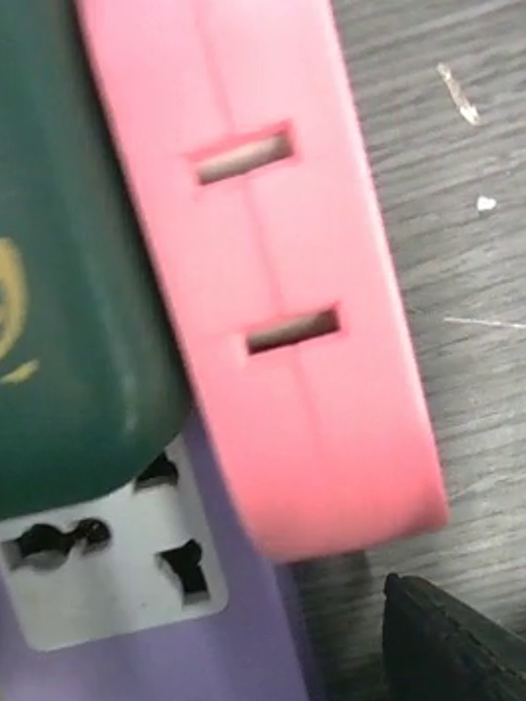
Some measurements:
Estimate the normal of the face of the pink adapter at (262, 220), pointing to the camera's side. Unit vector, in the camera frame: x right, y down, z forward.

[-0.07, 0.19, -0.98]

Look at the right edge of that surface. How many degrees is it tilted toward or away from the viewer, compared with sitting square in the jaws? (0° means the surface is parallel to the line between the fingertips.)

toward by 9°

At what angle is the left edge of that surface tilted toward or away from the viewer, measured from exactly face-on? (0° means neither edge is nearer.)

away by 4°

